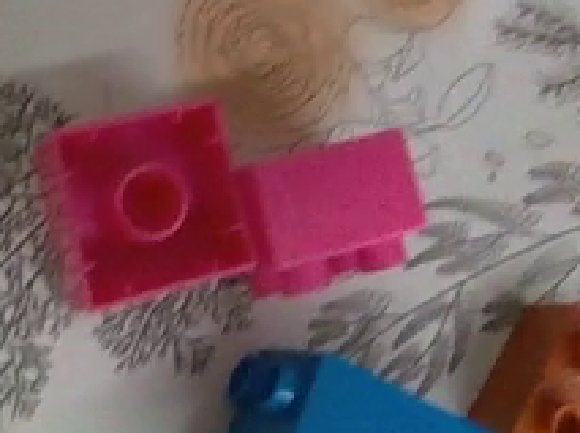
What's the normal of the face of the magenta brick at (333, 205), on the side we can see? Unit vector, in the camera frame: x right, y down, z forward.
(0.37, -0.13, -0.92)
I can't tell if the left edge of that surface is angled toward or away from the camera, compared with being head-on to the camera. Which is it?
Toward.
